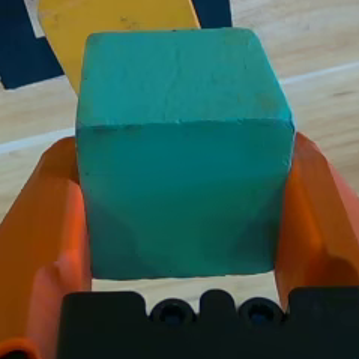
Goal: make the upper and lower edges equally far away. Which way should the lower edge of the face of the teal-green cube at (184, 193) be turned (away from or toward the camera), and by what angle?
turn it 40° toward the camera
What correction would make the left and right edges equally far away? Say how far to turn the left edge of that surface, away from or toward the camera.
turn it 5° away from the camera
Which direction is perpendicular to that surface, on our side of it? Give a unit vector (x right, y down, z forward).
[0.06, 0.62, -0.78]
